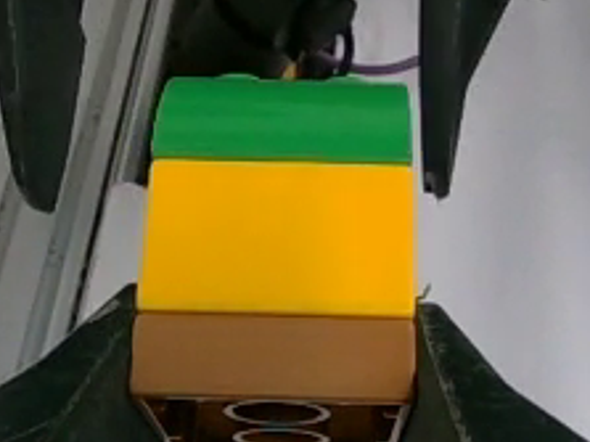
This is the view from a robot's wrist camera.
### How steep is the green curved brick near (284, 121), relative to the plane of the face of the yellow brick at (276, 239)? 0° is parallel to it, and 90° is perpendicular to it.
1°

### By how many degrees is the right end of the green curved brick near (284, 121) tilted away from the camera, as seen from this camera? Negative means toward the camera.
-4

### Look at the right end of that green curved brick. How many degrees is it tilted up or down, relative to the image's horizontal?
down by 1°

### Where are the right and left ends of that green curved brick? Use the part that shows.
(412, 124) and (154, 118)

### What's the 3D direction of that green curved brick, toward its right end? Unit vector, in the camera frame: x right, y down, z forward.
(1.00, 0.03, -0.06)

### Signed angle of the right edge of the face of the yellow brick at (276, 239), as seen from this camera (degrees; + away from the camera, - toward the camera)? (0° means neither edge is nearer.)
-2

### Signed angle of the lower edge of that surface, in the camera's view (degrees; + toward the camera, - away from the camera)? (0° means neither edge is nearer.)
24

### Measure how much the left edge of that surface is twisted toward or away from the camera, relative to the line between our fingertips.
0°

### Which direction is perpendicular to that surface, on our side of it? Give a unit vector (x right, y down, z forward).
(-0.02, -0.42, -0.91)

